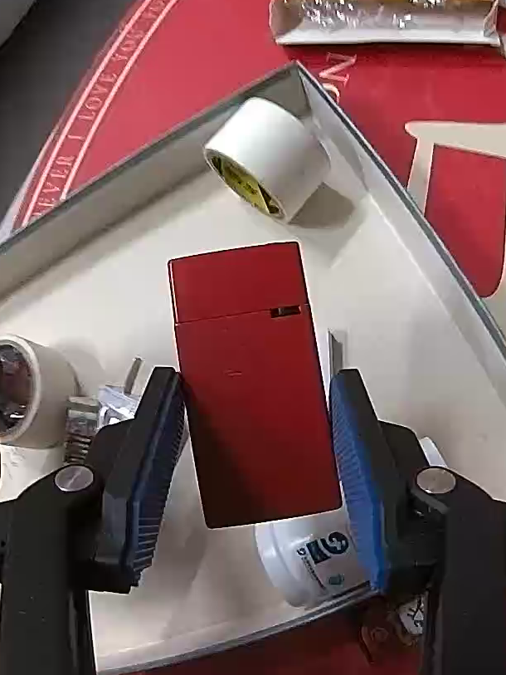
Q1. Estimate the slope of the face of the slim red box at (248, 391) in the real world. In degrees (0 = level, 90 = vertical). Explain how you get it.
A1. Normal (right, down, forward): (-0.10, 0.00, -1.00)
Up: (-0.26, -0.21, -0.94)
Result: 16 deg.

